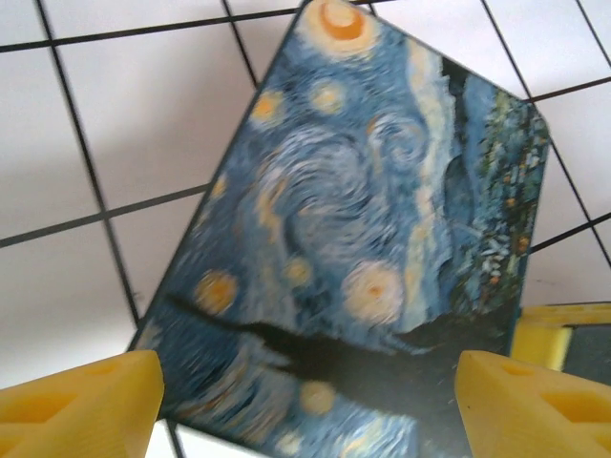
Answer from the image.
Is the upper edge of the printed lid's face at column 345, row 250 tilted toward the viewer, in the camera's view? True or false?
False

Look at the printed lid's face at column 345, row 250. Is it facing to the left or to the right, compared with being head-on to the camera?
Right

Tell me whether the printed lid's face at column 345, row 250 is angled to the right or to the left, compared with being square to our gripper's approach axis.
Right

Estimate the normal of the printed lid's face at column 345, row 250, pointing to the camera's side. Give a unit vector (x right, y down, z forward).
x=0.26, y=-0.22, z=-0.94

